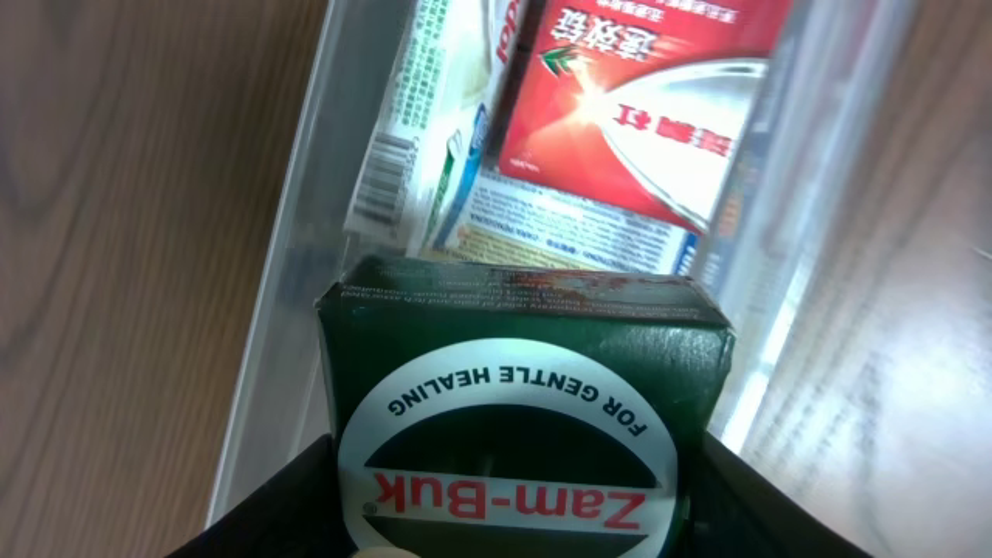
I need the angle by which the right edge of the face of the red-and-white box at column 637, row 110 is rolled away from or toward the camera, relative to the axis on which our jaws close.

8° toward the camera

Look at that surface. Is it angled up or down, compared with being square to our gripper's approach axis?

Up

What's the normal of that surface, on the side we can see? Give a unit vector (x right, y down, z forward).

x=-0.14, y=0.23, z=-0.96

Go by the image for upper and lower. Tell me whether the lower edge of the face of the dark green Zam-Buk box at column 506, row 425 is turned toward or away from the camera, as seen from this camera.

Away from the camera

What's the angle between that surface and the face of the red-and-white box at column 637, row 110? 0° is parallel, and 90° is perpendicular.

7°

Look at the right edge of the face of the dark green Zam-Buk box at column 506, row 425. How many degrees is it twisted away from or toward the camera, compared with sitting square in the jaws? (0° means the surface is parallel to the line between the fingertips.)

1° toward the camera

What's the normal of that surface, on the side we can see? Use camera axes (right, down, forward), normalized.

x=-0.03, y=0.28, z=-0.96

